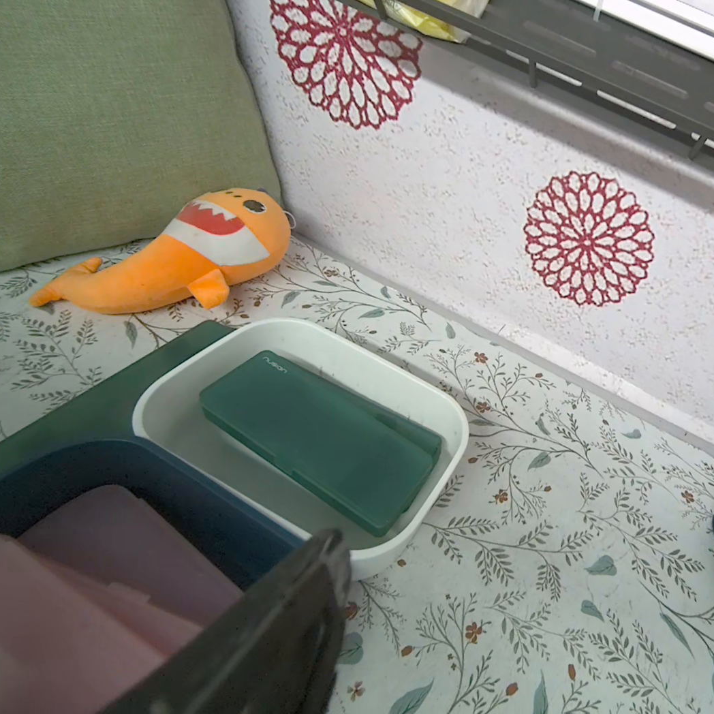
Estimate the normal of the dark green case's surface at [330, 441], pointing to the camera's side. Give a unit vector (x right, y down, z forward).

[-0.07, -0.64, -0.77]

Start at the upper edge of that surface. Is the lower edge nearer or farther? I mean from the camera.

nearer

